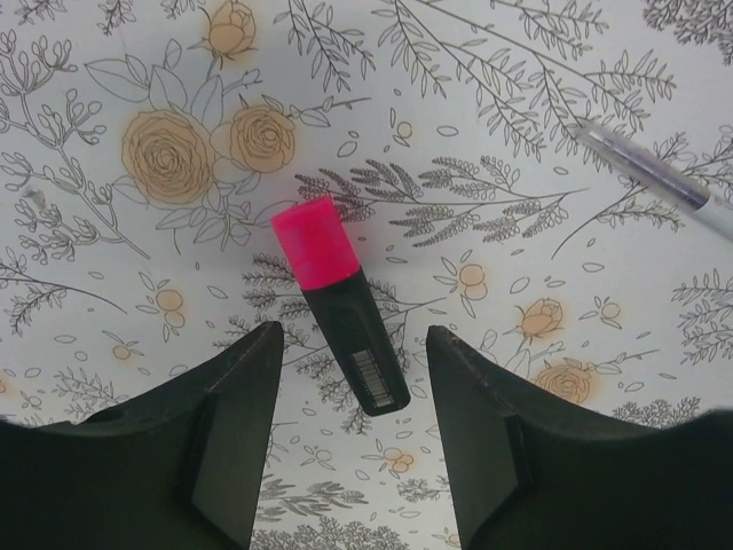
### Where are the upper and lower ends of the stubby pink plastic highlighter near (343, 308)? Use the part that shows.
(298, 205) and (389, 413)

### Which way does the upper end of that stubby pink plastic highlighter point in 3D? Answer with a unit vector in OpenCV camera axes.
x=-0.35, y=-0.86, z=-0.37

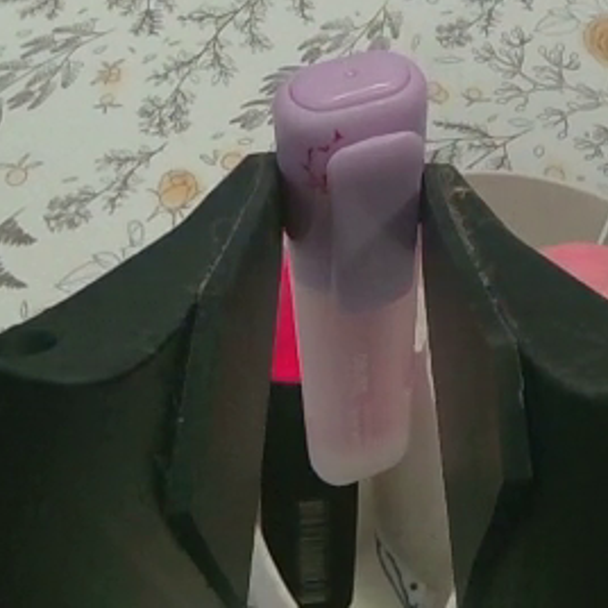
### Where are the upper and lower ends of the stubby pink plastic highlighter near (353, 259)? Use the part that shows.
(349, 53) and (357, 483)

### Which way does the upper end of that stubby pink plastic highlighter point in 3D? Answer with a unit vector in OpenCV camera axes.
x=-0.05, y=-0.61, z=-0.79

